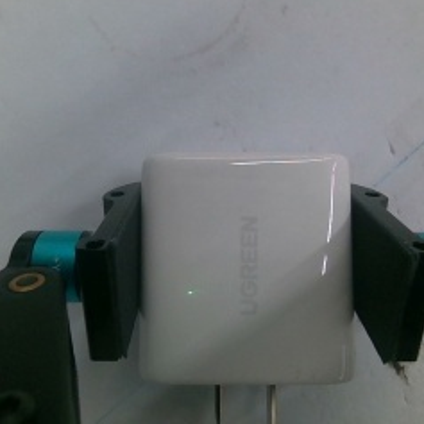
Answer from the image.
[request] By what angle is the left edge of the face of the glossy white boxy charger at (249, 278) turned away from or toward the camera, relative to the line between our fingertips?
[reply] 2° away.
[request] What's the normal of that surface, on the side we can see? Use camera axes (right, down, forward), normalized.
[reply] [-0.02, -0.07, -1.00]
